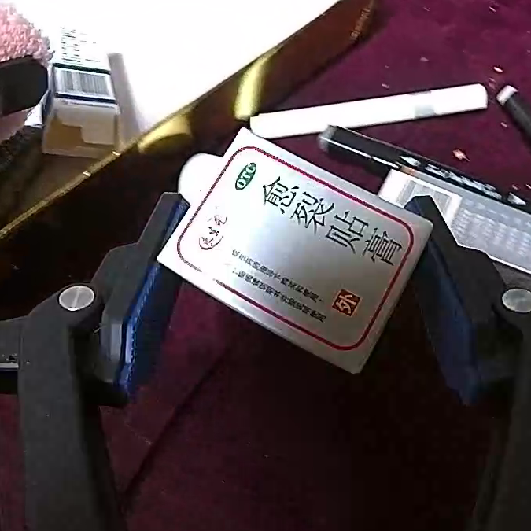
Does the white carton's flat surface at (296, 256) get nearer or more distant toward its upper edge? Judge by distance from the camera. More distant
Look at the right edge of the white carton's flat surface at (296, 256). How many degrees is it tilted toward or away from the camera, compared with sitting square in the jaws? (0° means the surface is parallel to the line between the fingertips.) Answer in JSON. {"direction": "toward", "degrees": 2}
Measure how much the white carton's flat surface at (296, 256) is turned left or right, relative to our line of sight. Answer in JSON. {"direction": "left", "degrees": 1}
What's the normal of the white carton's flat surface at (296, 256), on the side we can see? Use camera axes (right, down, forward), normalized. (-0.08, -0.15, -0.99)
